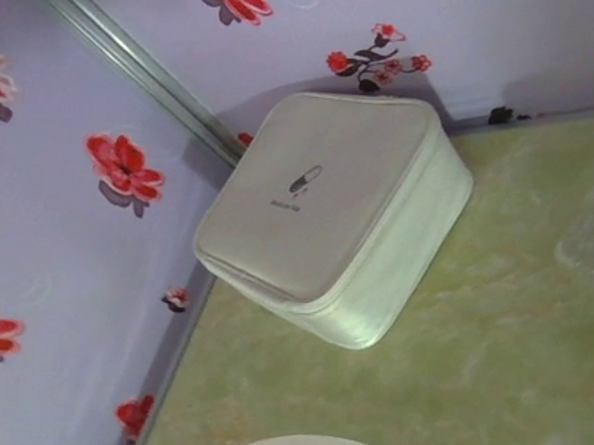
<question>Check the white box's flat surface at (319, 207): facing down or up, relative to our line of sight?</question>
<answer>Up.</answer>
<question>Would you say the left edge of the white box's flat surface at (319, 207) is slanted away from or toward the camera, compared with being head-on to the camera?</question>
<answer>Away.</answer>
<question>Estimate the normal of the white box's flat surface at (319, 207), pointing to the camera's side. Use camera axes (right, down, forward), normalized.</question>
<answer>(-0.61, -0.53, -0.59)</answer>
